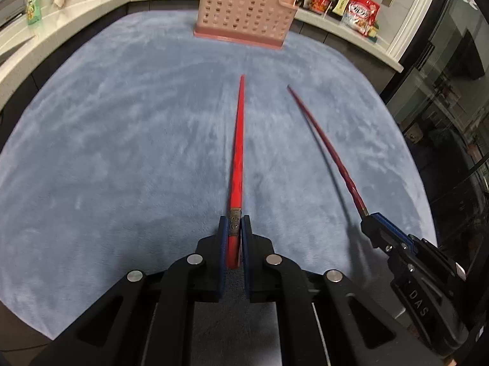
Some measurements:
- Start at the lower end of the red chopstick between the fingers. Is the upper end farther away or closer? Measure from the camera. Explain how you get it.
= Ends: upper <242, 74>; lower <232, 268>
Axis, lower to upper (right, down, forward): (0.02, -0.83, 0.55)
Result: farther away
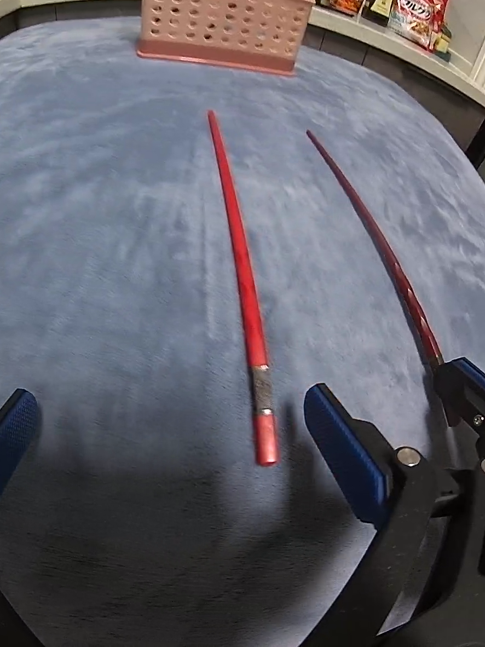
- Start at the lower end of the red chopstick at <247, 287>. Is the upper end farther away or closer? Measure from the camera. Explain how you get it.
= Ends: upper <210, 110>; lower <268, 465>
Axis, lower to upper (right, down, forward): (-0.12, -0.90, 0.42)
Result: farther away
